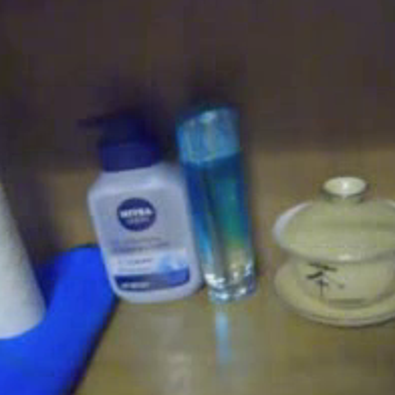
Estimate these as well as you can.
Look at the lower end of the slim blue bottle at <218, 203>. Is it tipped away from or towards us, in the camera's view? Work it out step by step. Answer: Ends: lower <237, 301>; upper <200, 106>
Axis, upper to lower (right, down, forward): [0.16, 0.88, 0.45]
Result: Away.
